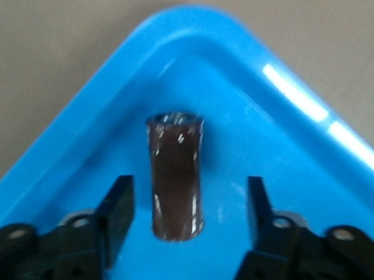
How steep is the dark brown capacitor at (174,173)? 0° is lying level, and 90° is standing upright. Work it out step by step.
Ends: lower (177,241); upper (172,111)
Axis, upper to lower (right, down, forward): x=0.03, y=0.94, z=0.34
Up: x=0.02, y=0.28, z=-0.96
Result: 3°
